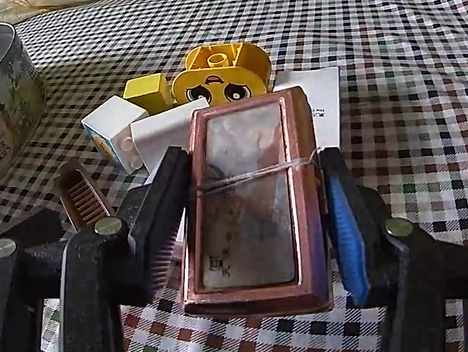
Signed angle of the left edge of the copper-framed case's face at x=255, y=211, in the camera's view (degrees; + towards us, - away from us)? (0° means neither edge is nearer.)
-18
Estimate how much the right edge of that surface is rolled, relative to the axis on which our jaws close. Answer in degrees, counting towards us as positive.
18
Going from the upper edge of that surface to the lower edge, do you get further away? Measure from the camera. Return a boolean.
false
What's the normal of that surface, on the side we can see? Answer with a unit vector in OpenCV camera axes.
[-0.34, -0.42, -0.84]
